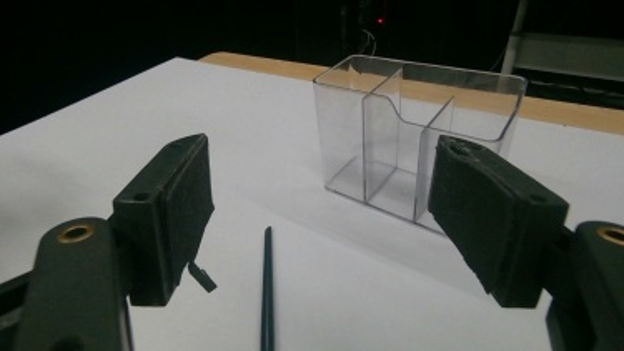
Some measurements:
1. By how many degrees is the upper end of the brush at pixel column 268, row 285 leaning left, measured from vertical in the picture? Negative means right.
0
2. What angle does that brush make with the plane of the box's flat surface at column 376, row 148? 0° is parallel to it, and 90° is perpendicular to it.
46 degrees
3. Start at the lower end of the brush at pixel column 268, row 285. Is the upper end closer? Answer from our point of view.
no
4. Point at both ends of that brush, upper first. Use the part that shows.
column 268, row 227 and column 268, row 350
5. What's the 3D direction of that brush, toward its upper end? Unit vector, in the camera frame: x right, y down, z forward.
x=-0.10, y=-0.61, z=0.78
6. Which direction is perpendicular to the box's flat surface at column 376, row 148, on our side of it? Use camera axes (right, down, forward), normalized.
x=-0.61, y=0.54, z=-0.58
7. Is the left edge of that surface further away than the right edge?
yes
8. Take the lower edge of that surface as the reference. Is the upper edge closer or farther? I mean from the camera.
closer
